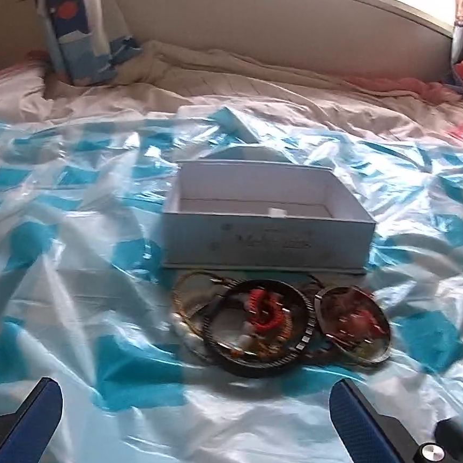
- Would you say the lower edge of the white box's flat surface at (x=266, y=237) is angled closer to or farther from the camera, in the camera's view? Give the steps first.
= Normal (right, down, forward): [0.04, 0.47, -0.88]
Result: farther from the camera
